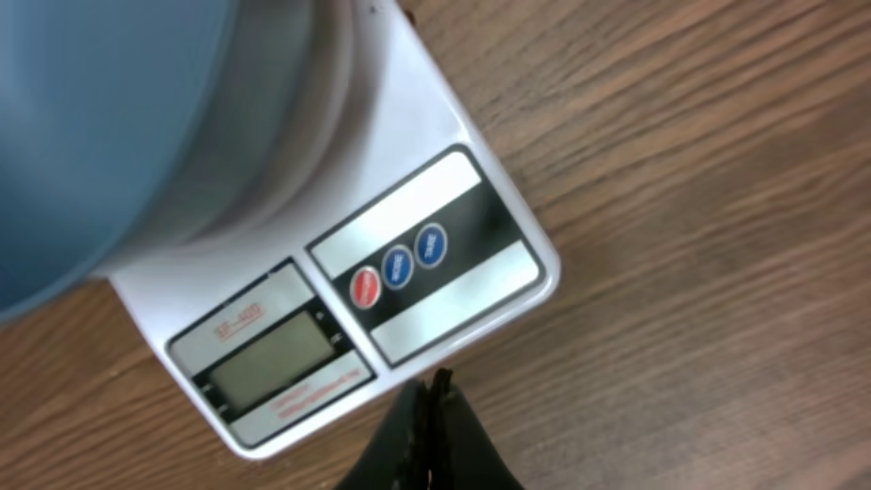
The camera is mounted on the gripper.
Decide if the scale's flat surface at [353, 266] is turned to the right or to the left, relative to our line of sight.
Left.
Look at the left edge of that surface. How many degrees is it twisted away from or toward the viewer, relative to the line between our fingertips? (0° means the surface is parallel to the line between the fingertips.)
6 deg away.
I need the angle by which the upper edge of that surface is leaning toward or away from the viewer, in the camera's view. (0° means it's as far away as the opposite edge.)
14 deg toward.
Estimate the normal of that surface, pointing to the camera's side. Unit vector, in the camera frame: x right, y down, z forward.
(-0.11, 0.18, -0.98)
